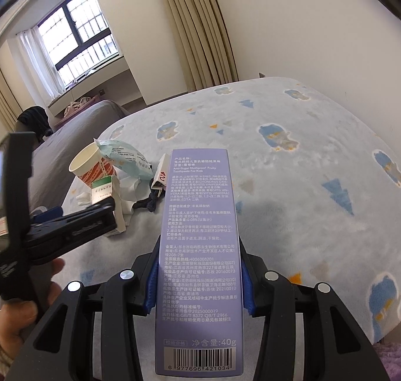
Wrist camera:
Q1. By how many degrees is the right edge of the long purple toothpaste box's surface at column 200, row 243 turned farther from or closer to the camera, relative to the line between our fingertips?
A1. Closer by 1 deg.

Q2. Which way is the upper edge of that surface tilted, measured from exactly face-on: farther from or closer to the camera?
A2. Farther.

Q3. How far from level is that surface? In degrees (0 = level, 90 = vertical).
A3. 15 deg.

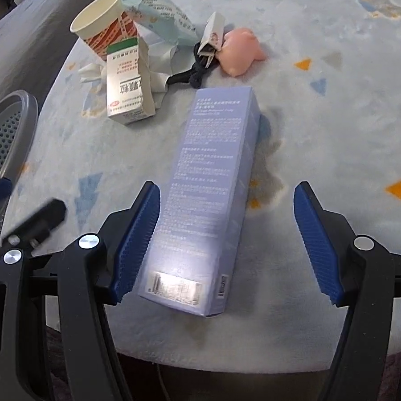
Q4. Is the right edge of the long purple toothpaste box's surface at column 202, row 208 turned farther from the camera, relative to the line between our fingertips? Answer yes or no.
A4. No.

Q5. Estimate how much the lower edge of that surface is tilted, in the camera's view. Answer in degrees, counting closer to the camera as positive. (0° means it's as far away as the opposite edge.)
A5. 19

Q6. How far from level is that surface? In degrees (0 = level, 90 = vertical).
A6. 0 deg.

